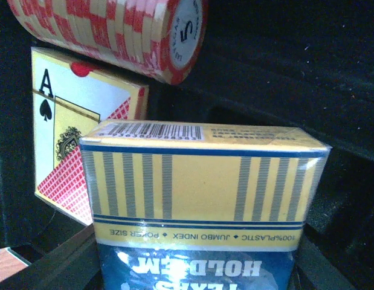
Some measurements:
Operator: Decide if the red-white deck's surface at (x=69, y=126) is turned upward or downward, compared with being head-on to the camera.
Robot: Downward
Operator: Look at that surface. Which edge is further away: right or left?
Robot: The left edge
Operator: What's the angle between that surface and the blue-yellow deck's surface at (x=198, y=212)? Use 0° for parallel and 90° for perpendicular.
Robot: 22 deg
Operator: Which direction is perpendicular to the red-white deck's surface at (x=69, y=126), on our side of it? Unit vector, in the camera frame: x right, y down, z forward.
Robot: [-0.39, 0.29, -0.87]
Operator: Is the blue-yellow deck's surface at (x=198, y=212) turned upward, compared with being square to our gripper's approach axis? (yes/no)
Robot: Yes
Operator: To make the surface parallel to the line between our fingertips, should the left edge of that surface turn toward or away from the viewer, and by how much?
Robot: Turn it 2 deg away from the viewer
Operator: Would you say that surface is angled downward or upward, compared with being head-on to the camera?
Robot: Downward
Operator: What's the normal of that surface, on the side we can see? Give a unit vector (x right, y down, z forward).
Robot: [-0.01, 0.31, -0.95]
